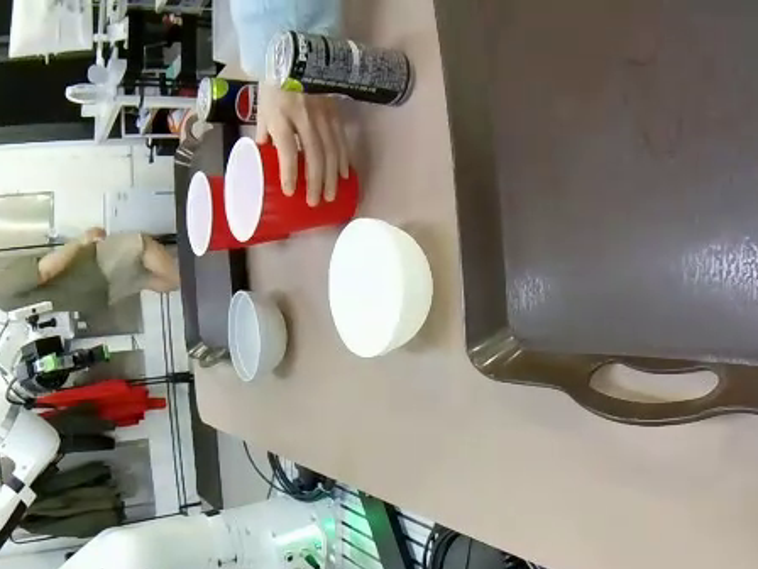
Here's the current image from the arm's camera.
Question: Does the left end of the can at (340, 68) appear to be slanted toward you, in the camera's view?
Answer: Yes.

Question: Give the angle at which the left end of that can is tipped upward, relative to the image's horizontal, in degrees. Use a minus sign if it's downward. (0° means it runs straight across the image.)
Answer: 11

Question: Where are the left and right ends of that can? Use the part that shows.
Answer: (267, 56) and (412, 84)

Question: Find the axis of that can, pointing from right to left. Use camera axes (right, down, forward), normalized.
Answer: (-0.83, -0.02, -0.55)

